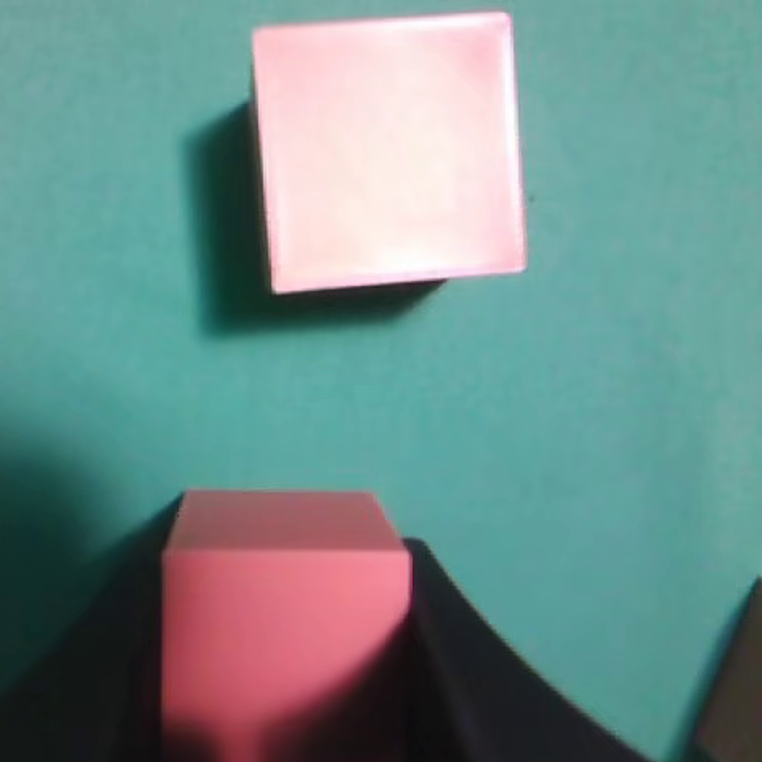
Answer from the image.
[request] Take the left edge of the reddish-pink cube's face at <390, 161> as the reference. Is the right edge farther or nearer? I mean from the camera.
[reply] farther
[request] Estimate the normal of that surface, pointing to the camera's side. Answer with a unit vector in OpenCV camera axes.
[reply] [0.16, 0.14, -0.98]
